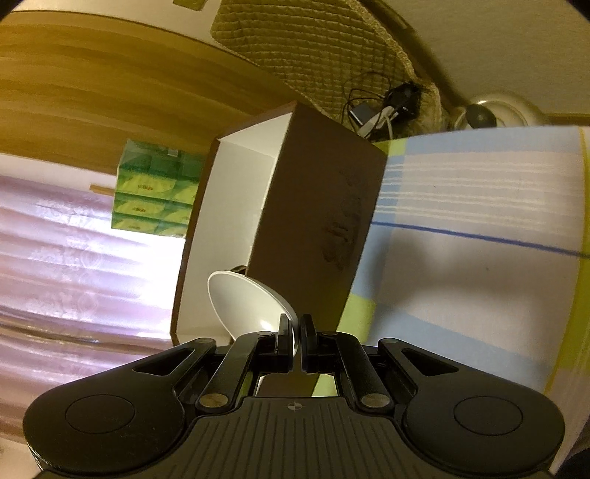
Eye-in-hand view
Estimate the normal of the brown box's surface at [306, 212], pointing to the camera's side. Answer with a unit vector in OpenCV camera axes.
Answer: [0.53, 0.22, -0.82]
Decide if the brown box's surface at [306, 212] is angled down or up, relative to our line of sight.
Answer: down
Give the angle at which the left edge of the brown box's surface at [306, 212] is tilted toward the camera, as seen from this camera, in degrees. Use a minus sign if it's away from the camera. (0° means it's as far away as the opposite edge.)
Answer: 35
